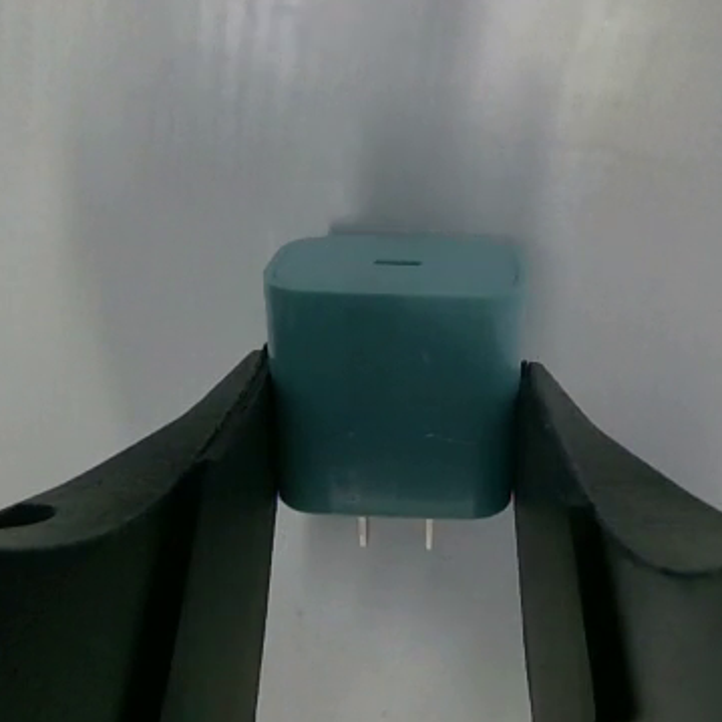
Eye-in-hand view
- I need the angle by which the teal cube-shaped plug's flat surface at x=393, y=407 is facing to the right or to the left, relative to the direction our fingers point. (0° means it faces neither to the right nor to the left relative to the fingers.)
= 0°
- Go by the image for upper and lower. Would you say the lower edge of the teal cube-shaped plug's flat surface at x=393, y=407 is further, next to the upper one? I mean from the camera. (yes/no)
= Yes
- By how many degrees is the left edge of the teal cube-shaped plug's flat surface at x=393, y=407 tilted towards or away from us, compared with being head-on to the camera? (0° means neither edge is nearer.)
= Away by 4°
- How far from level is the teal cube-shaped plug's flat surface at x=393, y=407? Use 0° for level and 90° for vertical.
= 3°
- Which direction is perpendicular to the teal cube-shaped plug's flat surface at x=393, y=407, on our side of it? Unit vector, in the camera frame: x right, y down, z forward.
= (-0.11, 0.38, -0.92)
